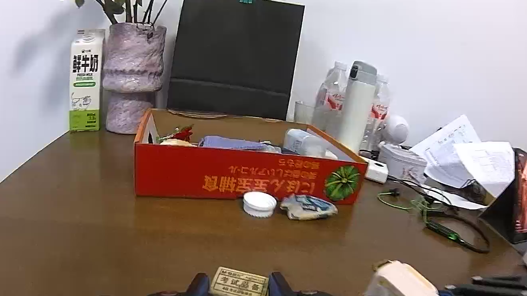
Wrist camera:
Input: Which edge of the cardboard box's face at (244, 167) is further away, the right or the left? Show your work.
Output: Normal (right, down, forward): [0.26, 0.37, -0.89]
Result: Right.
